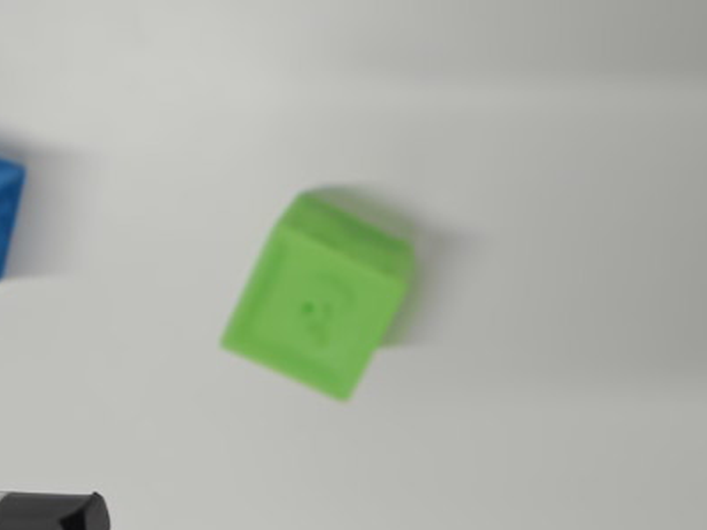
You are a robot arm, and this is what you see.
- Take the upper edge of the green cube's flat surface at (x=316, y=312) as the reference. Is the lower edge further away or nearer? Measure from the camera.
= Further away.
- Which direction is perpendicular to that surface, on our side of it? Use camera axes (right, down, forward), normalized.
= [-0.13, 0.26, -0.96]
